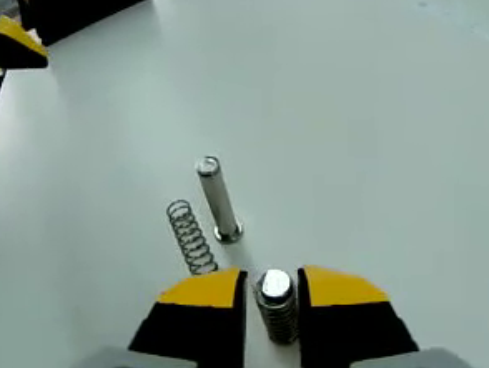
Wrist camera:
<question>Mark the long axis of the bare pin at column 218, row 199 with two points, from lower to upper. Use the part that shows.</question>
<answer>column 233, row 242 and column 203, row 156</answer>
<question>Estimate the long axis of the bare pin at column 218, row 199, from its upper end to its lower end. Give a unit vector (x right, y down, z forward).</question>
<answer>x=0.16, y=0.66, z=0.73</answer>
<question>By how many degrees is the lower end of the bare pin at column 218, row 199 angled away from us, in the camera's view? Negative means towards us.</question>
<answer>49</answer>
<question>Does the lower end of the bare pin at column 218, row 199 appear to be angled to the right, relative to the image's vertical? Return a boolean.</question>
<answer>true</answer>
